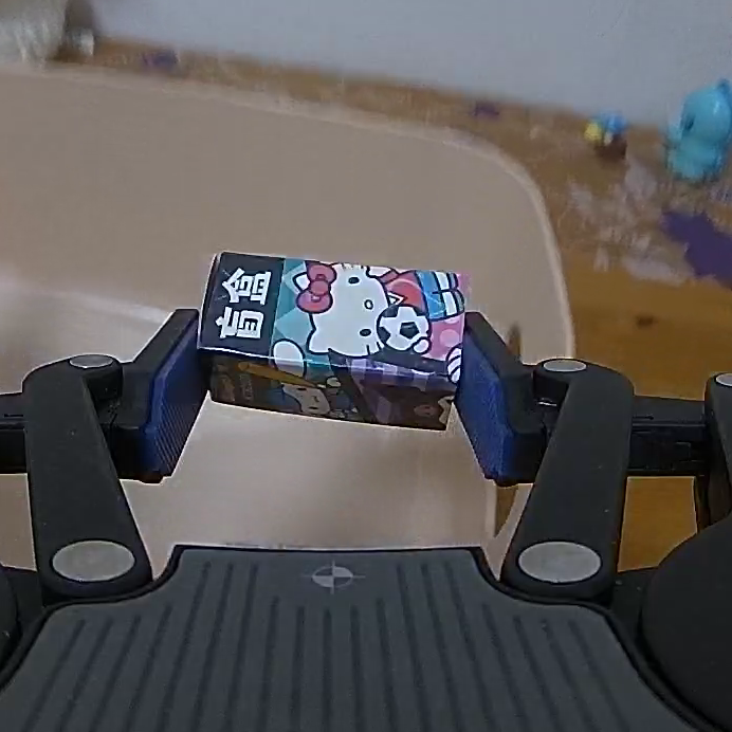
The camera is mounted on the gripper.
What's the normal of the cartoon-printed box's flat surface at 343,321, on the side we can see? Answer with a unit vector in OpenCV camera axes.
(0.05, -0.54, -0.84)
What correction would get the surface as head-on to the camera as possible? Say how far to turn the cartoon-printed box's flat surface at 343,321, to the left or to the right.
turn it 2° to the left
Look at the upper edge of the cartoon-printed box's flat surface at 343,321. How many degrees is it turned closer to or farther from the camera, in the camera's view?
36° farther from the camera
